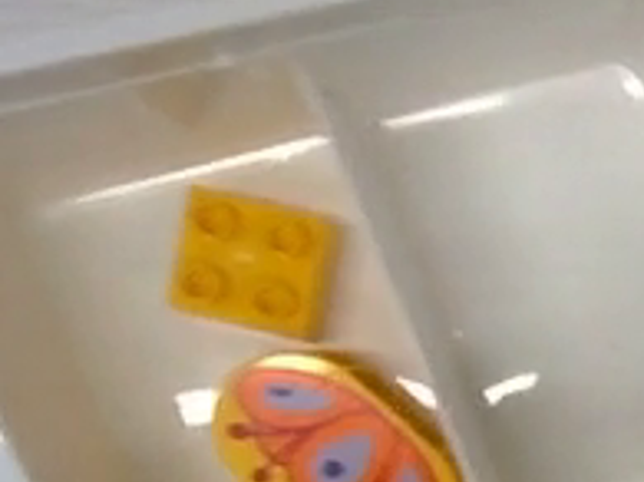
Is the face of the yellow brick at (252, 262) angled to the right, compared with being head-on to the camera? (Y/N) N
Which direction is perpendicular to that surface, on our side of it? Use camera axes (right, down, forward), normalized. [-0.25, -0.01, -0.97]
